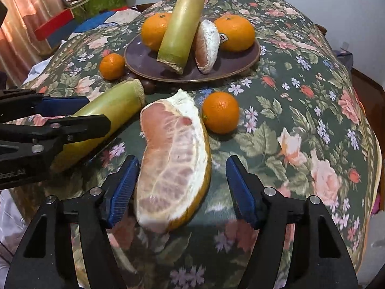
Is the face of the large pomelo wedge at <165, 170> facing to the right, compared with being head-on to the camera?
No
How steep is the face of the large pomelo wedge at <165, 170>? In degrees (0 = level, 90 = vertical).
15 deg
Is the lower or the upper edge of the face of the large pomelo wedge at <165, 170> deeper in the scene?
Upper
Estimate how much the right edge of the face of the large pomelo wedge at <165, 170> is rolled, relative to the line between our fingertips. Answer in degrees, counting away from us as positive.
-16
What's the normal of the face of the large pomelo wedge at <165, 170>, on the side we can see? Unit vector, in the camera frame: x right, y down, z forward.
(-0.22, -0.48, -0.85)
